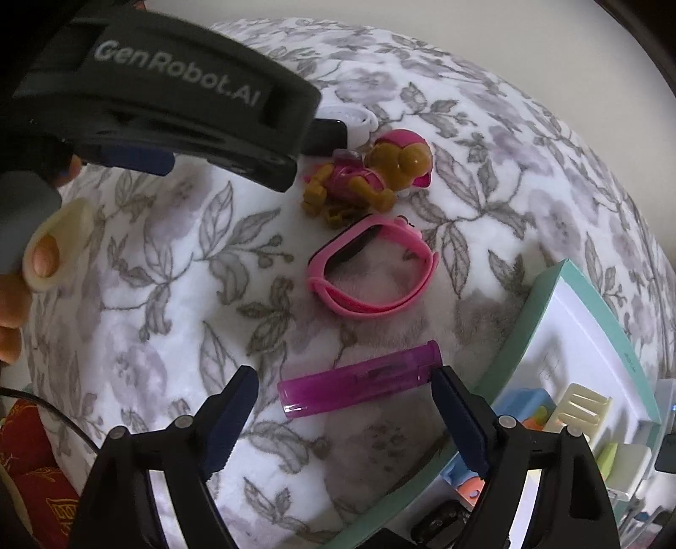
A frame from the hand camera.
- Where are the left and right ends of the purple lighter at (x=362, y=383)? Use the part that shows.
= (x=280, y=402) and (x=442, y=358)
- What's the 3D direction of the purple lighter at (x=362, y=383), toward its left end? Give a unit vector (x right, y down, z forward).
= [-0.97, 0.25, -0.05]
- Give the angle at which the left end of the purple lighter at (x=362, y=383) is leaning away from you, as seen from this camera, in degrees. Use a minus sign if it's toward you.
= -2
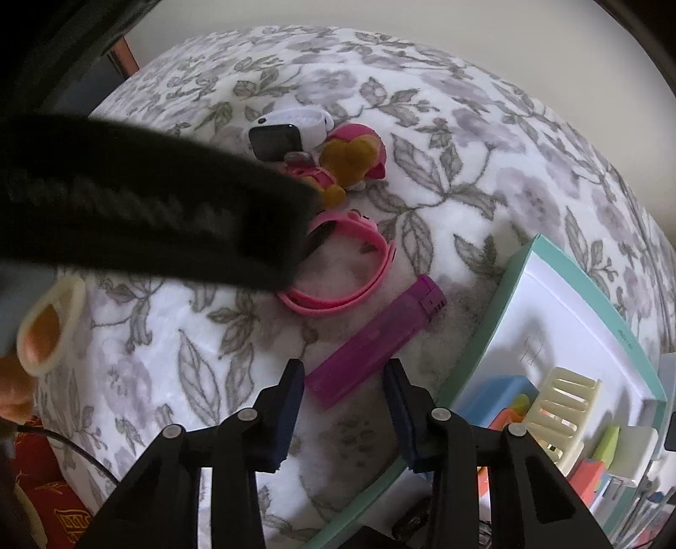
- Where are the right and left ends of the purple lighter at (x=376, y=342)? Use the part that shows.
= (x=436, y=284) and (x=313, y=398)
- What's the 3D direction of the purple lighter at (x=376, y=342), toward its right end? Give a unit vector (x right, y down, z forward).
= [0.75, -0.64, 0.18]
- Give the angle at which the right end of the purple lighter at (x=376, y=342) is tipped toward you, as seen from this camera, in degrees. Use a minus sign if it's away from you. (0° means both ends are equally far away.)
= -8
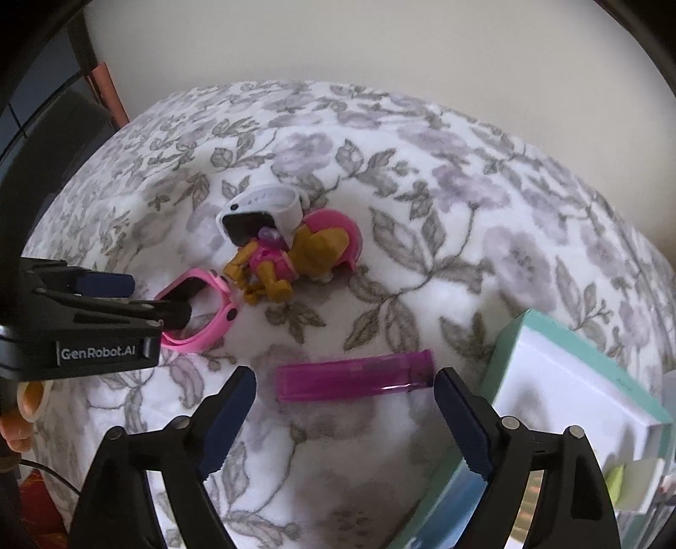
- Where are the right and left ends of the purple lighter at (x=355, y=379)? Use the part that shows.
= (x=434, y=368) and (x=275, y=384)
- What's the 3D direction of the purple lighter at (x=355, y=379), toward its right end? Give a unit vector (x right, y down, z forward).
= [0.99, -0.12, -0.06]
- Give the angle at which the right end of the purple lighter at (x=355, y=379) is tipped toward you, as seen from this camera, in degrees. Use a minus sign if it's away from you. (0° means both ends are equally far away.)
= 2
